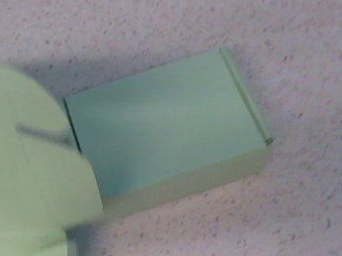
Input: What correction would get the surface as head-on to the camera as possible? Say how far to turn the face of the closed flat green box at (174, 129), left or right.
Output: 0°
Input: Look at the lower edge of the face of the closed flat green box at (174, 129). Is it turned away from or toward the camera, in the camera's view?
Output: toward
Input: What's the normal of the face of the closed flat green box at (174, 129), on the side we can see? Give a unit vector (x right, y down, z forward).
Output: x=0.00, y=-0.55, z=-0.84
